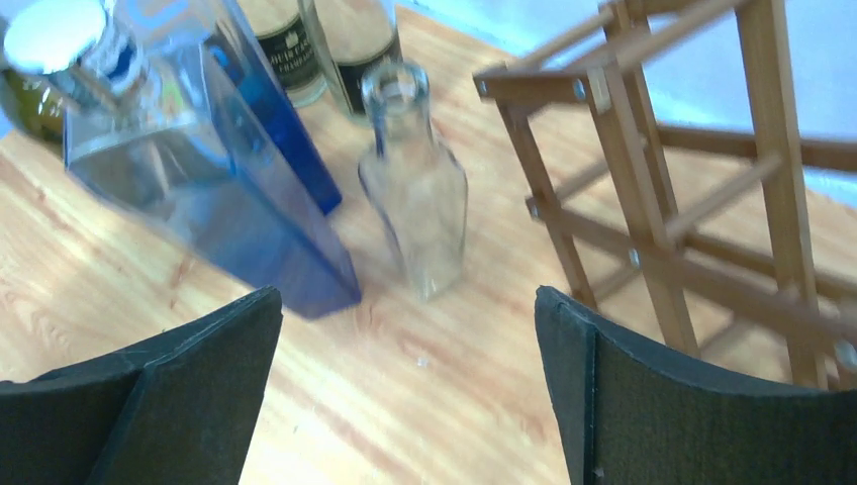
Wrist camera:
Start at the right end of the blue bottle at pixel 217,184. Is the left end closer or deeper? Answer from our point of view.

Closer.

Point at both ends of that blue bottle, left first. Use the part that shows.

31,5 and 349,311

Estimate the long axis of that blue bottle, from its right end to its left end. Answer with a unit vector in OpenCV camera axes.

(-0.11, -0.41, -0.91)

